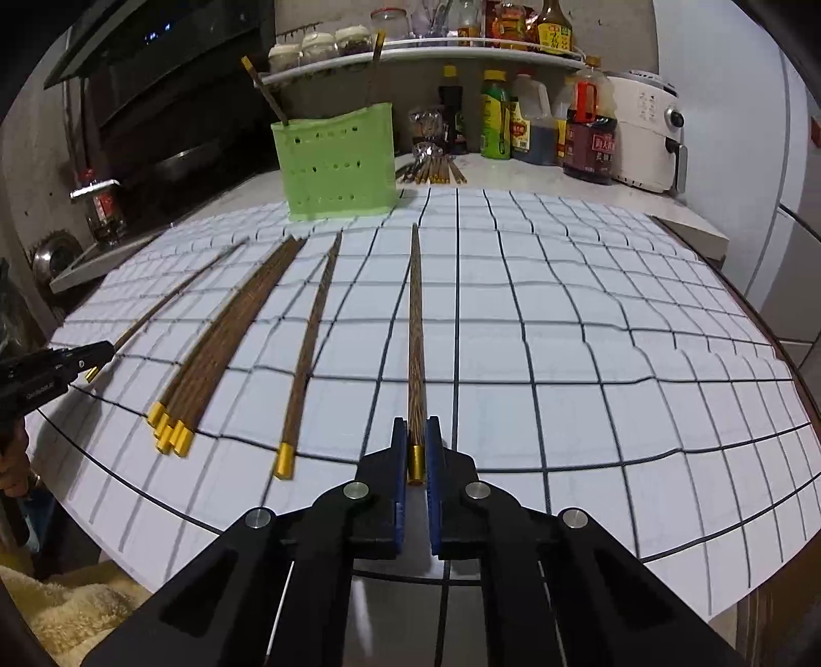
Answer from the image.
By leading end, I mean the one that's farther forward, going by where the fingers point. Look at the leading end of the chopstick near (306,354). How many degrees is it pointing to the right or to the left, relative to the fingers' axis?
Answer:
5° to the left
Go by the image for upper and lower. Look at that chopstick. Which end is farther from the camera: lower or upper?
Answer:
The upper end
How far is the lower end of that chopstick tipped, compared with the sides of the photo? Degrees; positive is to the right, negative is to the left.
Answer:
-13
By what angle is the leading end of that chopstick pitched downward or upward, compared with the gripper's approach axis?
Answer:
28° upward
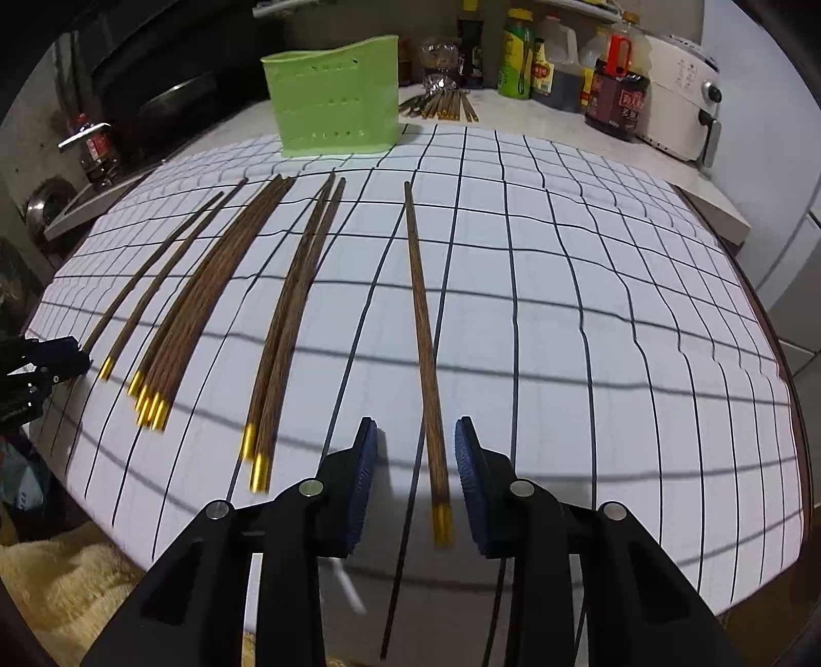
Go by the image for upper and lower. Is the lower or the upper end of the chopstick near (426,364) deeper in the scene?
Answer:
The upper end
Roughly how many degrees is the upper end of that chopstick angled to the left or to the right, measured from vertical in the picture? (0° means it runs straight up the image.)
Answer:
6° to the left
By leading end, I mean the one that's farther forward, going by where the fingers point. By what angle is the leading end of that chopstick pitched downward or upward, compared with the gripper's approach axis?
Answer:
42° upward
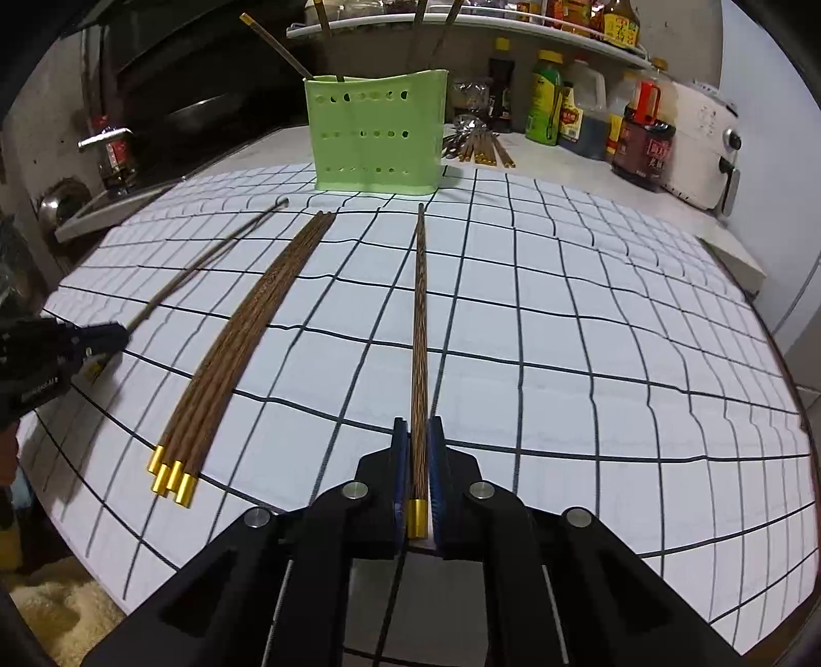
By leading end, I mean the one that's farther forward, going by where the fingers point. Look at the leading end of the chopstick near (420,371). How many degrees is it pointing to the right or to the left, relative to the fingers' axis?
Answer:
1° to the right
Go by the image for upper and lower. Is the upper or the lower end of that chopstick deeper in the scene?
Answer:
The upper end
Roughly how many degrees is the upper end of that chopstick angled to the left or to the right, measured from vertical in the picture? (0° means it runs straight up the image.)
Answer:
0°
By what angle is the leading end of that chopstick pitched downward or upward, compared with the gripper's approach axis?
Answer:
34° upward
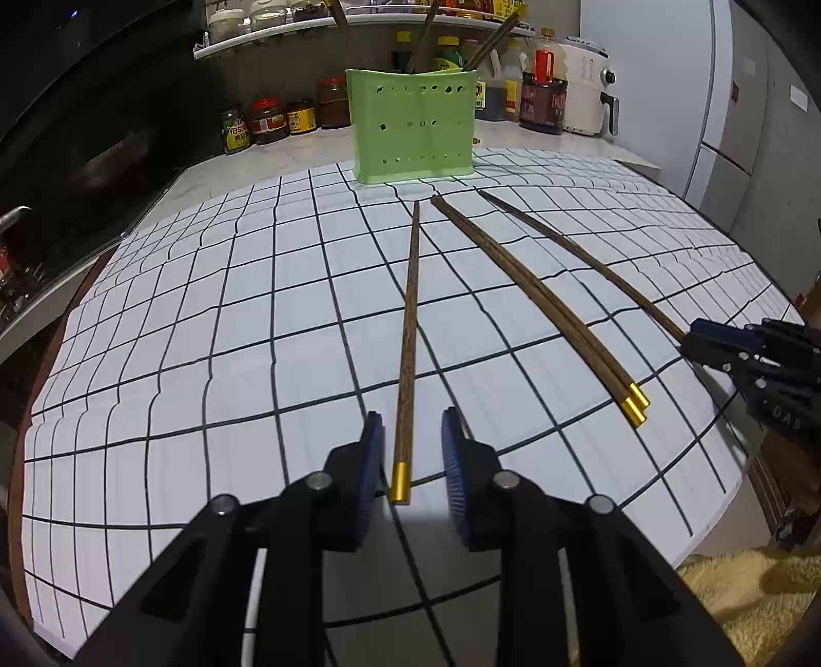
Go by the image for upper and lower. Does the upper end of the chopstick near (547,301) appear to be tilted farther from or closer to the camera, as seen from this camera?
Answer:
Farther from the camera
